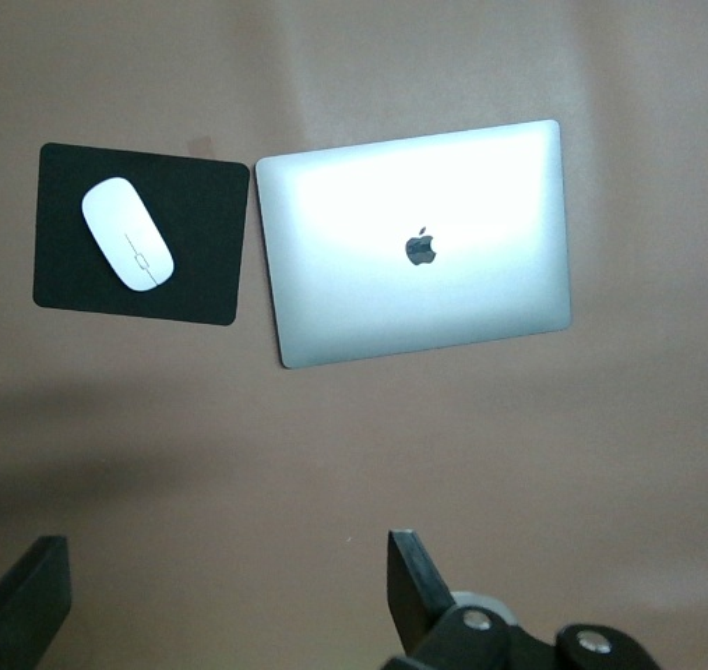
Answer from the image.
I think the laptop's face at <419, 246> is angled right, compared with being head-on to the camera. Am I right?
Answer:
Yes.
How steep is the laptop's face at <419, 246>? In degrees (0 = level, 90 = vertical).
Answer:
0 degrees.
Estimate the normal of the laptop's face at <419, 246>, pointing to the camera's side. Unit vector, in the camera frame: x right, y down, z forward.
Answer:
[0.18, 0.13, -0.97]
